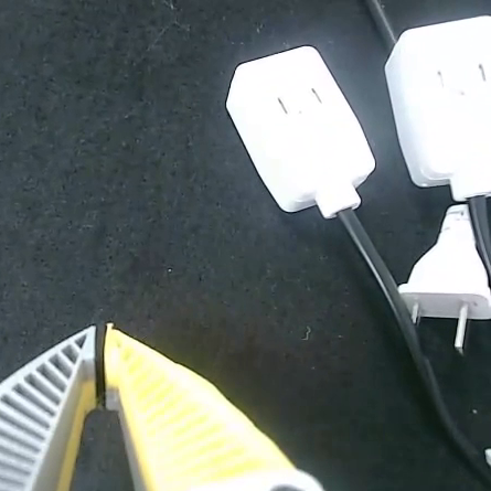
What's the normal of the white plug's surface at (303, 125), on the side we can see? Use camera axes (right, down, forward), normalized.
x=0.24, y=-0.23, z=-0.94
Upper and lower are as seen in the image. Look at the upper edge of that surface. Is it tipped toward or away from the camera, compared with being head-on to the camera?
Away.
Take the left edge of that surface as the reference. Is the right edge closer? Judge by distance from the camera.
Nope.
